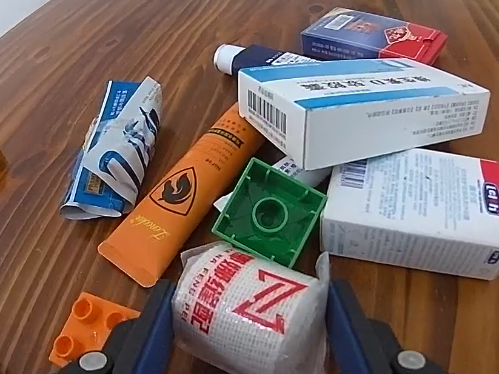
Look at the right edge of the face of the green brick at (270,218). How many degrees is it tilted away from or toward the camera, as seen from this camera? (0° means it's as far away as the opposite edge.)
Toward the camera by 1 degree.
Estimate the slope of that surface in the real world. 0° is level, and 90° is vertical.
25 degrees.
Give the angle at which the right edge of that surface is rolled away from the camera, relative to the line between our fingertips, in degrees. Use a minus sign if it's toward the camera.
-4
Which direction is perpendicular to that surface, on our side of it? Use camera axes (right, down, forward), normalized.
(-0.07, -0.21, -0.97)
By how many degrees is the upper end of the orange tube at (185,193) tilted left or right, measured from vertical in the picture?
Right by 39 degrees.
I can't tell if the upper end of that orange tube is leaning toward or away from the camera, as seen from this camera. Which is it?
Away from the camera.
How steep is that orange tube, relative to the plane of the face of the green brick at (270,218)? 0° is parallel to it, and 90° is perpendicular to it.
10 degrees.
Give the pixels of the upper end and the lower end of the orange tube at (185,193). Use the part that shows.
(250,116) and (122,272)
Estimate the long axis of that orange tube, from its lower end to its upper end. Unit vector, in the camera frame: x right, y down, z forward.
(0.59, -0.75, 0.30)
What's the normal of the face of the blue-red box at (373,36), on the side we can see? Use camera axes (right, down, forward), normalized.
(-0.17, -0.60, -0.78)
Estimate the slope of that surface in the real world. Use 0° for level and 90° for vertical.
1 degree.
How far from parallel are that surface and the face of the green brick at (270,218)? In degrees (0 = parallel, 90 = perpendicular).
25 degrees.
